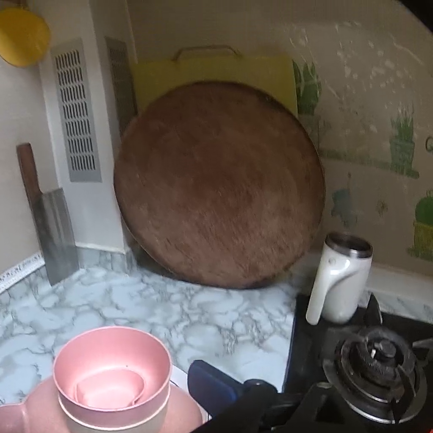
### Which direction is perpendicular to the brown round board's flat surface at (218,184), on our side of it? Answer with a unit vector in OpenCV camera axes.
x=-0.13, y=0.34, z=-0.93

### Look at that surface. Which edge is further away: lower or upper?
the lower edge

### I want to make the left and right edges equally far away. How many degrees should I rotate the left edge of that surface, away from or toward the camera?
turn it 7 degrees toward the camera

